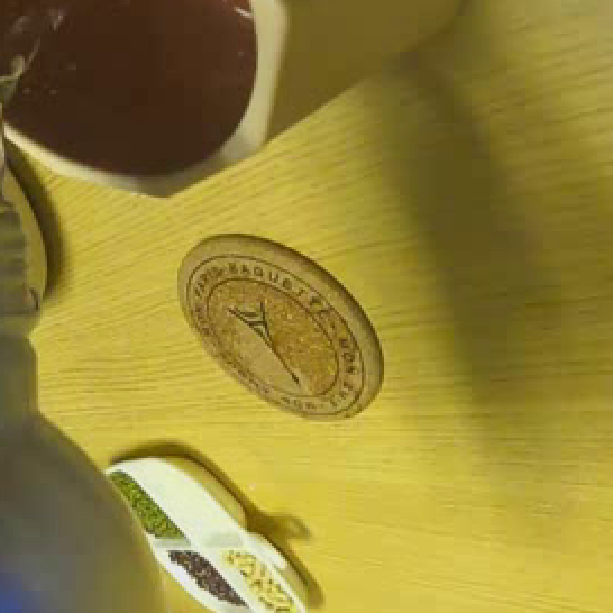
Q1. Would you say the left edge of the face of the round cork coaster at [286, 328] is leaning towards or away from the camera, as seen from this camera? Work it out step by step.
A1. Normal (right, down, forward): x=-0.50, y=0.58, z=-0.64
Result: away

